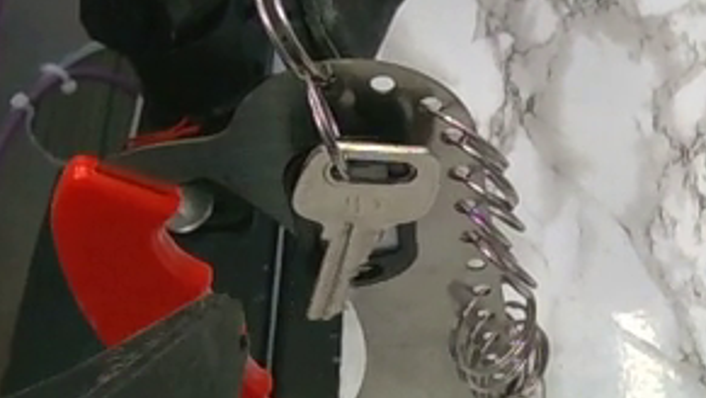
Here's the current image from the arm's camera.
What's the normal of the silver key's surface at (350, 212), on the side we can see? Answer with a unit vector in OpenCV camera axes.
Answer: x=0.08, y=0.66, z=-0.74
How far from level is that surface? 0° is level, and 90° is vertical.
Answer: 78°
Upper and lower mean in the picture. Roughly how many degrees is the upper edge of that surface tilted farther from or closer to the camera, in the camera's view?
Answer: closer by 42°
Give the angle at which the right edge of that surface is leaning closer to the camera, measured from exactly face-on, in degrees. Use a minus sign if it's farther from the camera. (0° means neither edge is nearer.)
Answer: -6
